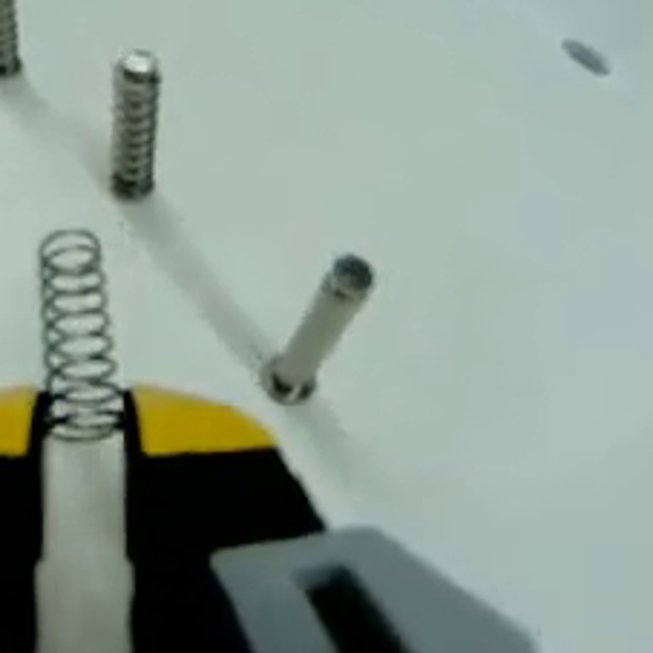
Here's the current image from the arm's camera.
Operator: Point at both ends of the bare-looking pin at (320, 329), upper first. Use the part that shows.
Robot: (360, 258) and (276, 399)
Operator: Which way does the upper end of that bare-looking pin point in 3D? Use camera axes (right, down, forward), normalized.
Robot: (0.30, -0.51, -0.81)
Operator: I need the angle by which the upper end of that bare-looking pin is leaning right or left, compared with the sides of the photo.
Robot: right by 31°
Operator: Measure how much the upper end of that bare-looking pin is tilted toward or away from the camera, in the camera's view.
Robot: toward the camera by 56°
